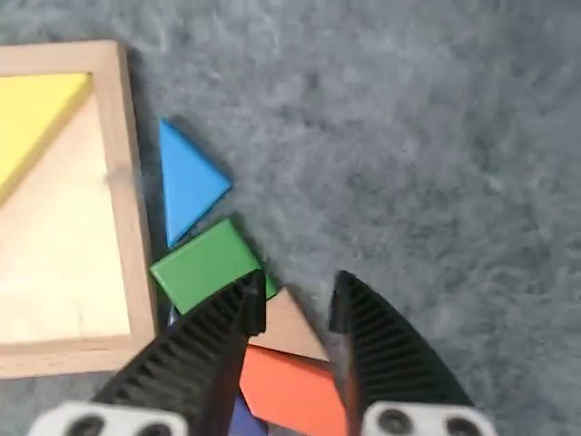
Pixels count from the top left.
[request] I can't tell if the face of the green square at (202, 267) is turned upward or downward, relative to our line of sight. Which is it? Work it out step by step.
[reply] Normal (right, down, forward): x=0.04, y=0.15, z=-0.99
Result: Down
